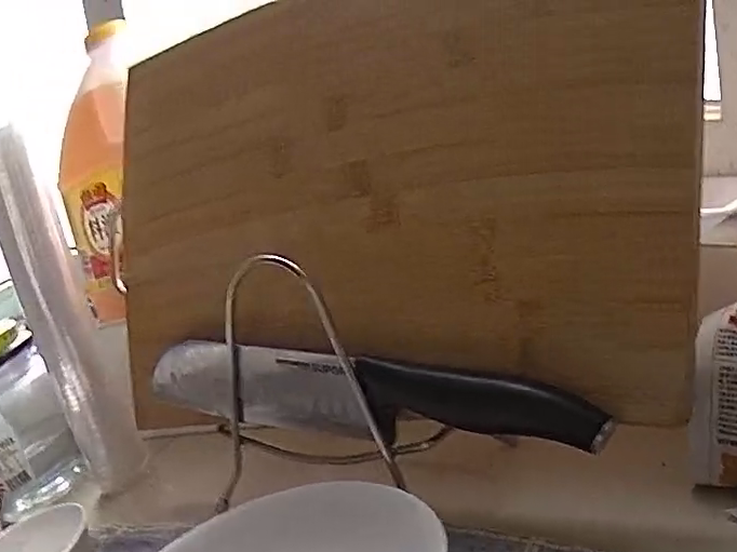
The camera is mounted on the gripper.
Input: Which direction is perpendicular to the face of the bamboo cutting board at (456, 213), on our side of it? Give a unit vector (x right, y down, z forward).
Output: [-0.58, -0.01, -0.81]
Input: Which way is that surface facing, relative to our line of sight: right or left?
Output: left
